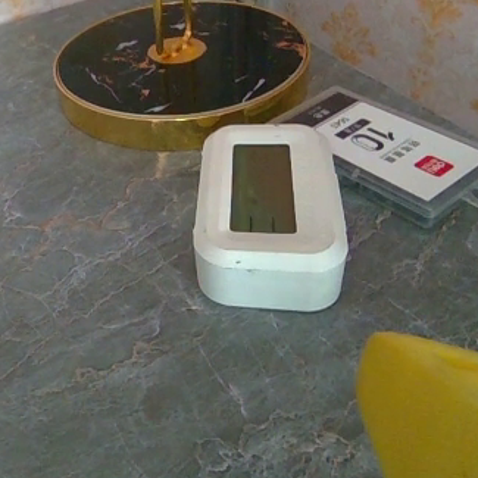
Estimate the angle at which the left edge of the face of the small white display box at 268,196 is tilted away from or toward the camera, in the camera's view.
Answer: Toward the camera by 1°.
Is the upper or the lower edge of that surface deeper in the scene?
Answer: The upper edge.
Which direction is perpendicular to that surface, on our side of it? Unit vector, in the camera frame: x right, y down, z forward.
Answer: x=-0.01, y=-0.71, z=-0.71
